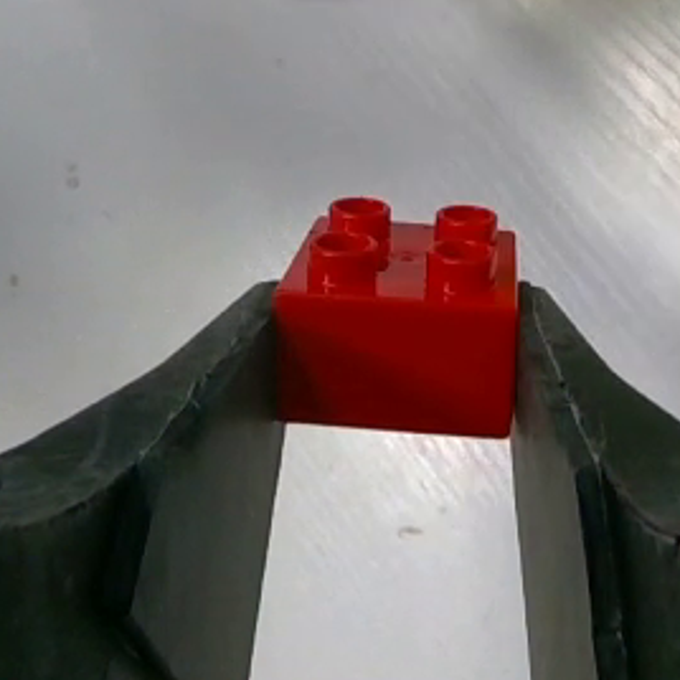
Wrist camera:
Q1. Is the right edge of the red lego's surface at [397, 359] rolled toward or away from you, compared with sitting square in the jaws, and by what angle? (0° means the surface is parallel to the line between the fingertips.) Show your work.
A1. Normal (right, down, forward): (-0.18, 0.42, -0.89)
Line between the fingertips: (0.99, 0.01, -0.10)
Result: Toward by 5°

